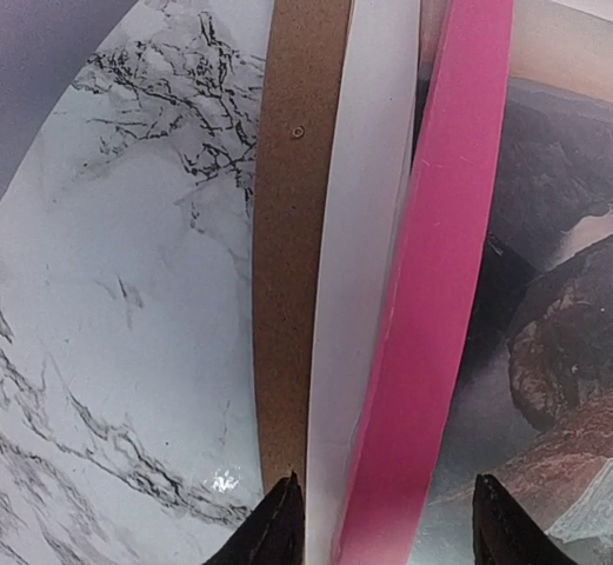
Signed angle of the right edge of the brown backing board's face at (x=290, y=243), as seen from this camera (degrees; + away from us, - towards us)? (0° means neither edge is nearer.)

-8

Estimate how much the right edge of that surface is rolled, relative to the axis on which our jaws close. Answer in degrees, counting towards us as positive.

-6

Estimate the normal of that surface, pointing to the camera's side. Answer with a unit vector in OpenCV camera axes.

(-0.09, -0.05, -0.99)

